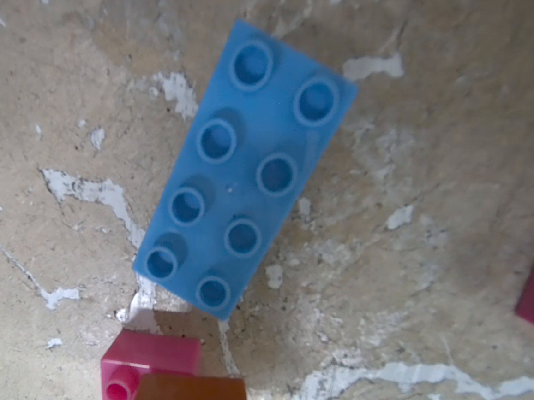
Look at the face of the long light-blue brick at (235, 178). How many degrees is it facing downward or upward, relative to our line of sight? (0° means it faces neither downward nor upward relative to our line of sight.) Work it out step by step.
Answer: Normal (right, down, forward): x=0.08, y=0.08, z=-0.99
Result: 1° downward
